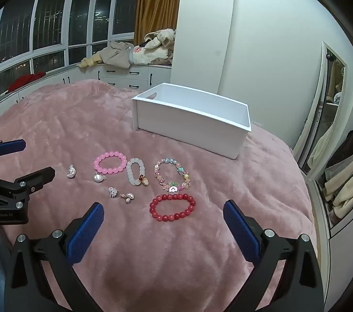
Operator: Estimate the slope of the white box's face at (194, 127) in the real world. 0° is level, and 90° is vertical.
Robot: 83°
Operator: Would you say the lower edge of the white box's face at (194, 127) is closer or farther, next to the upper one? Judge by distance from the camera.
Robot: farther
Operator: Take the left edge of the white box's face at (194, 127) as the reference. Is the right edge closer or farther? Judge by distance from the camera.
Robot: closer
